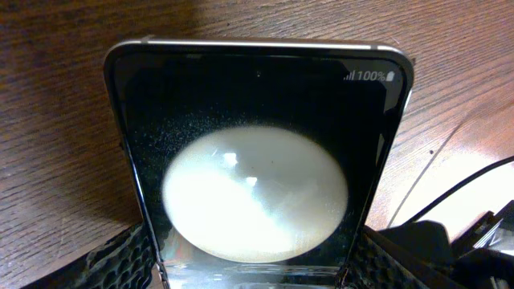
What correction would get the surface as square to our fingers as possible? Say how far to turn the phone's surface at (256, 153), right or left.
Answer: Turn it left by 1°
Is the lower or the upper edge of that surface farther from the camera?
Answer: Lower
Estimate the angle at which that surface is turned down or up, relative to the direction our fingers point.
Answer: Down by 3°
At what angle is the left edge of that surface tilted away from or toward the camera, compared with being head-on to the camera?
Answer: Toward by 1°
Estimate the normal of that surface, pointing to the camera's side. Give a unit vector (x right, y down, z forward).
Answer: x=0.01, y=0.48, z=-0.88
